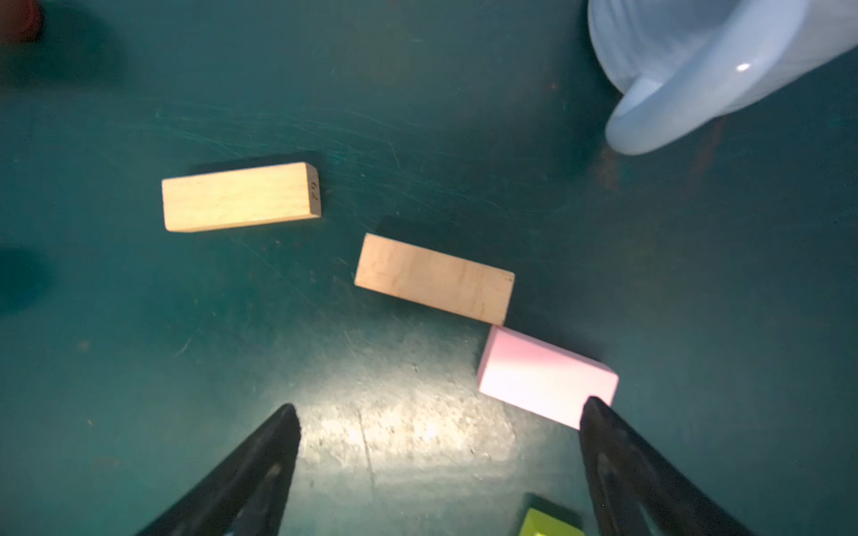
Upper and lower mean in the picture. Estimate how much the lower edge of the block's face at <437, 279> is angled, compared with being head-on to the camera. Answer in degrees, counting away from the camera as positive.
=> 5
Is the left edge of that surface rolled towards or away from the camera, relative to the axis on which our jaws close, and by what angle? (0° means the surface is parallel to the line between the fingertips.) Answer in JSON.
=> {"direction": "away", "degrees": 2}
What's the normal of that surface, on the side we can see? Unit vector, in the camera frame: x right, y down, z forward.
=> x=-0.03, y=0.06, z=-1.00
